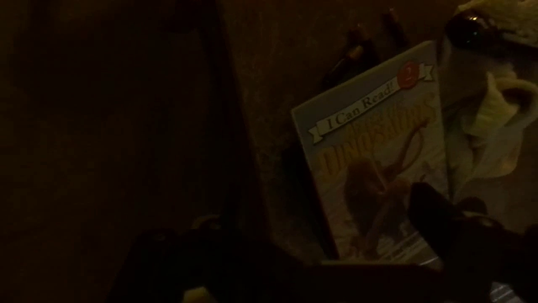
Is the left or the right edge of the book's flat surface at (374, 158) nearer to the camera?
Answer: left
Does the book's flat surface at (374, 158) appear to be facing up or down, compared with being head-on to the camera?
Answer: down
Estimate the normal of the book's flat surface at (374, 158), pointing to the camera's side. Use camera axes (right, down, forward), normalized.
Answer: (0.36, 0.30, -0.88)
